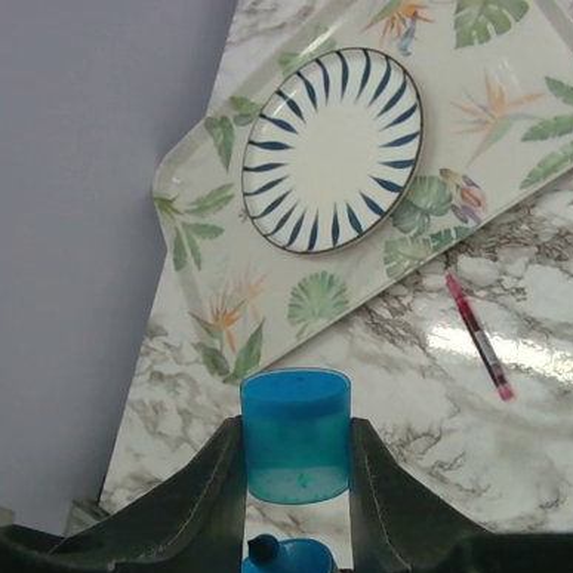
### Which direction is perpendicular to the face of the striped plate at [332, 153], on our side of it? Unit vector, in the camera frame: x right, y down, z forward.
[-0.59, -0.22, -0.78]

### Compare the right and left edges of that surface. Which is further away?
the left edge

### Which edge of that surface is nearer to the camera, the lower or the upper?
the lower edge

